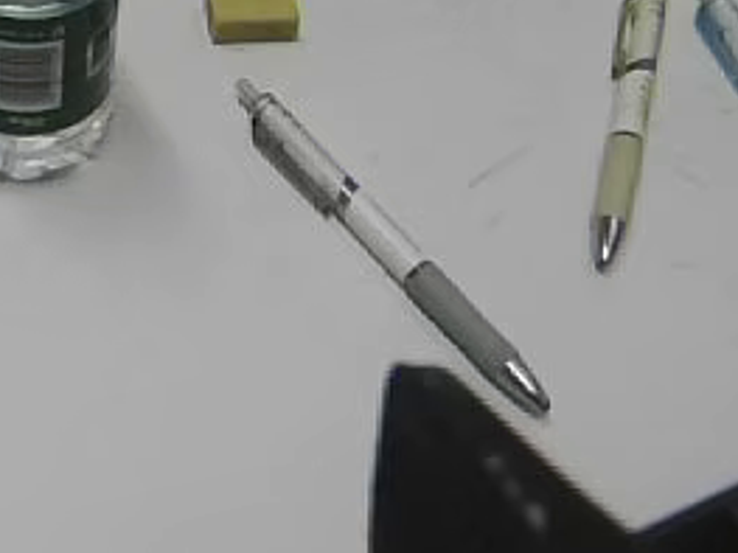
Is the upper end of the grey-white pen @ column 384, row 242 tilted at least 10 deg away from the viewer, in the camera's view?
yes
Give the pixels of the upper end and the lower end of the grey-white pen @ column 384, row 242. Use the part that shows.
column 232, row 87 and column 549, row 410
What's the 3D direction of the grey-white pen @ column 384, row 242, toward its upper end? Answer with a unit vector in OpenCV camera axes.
x=-0.64, y=-0.68, z=0.35
